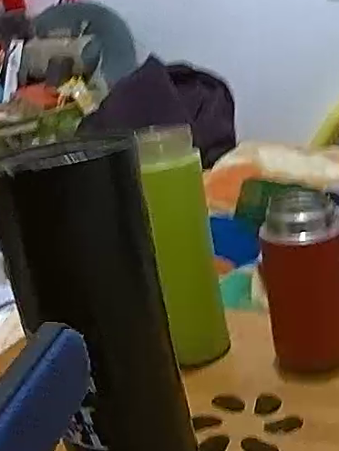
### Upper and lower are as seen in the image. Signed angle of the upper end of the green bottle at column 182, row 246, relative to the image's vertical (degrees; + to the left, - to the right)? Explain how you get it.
Ends: upper column 165, row 127; lower column 203, row 365
Result: 9

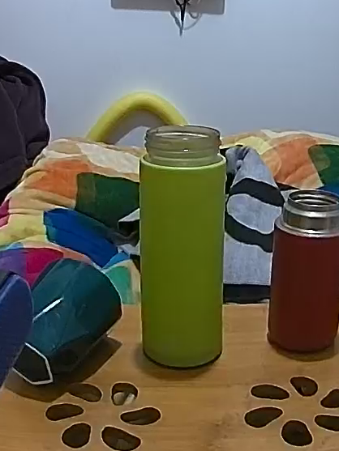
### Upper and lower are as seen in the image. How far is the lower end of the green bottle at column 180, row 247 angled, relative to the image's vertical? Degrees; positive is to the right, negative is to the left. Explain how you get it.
Ends: lower column 178, row 367; upper column 185, row 126
Result: -2

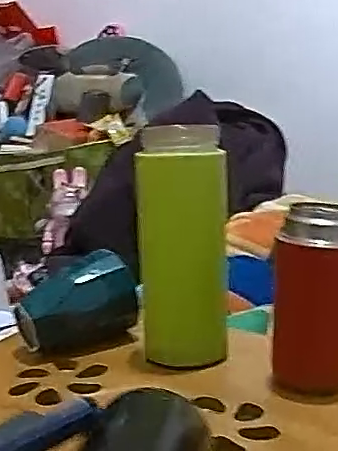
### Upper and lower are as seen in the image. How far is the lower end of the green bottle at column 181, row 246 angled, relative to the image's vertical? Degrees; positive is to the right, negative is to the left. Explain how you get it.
Ends: lower column 186, row 368; upper column 176, row 126
Result: 2

